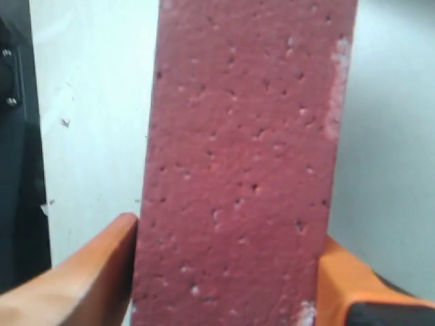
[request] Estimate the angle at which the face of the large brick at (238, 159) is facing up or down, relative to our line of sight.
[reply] 4° down
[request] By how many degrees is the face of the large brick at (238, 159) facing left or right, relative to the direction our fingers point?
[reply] 2° left
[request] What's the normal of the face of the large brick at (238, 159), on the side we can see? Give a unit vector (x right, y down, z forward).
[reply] x=-0.02, y=0.07, z=-1.00
